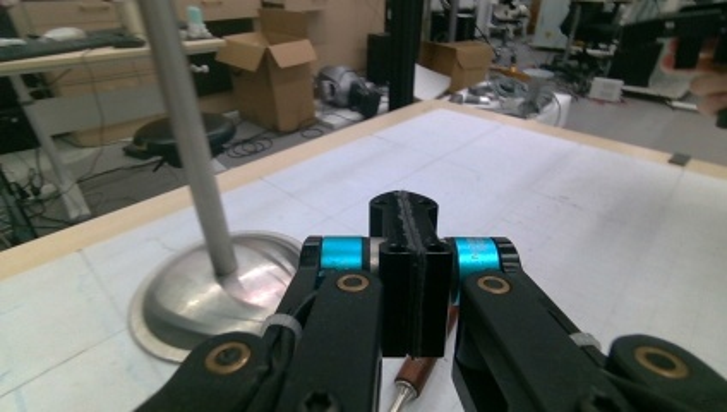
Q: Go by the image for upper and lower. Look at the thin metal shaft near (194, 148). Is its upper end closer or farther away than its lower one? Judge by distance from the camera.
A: Closer
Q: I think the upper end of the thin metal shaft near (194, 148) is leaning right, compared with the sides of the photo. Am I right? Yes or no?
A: No
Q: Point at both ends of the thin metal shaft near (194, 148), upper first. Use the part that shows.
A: (155, 0) and (227, 274)
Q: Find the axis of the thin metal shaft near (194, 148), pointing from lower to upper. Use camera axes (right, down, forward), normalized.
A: x=0.00, y=-0.84, z=-0.55
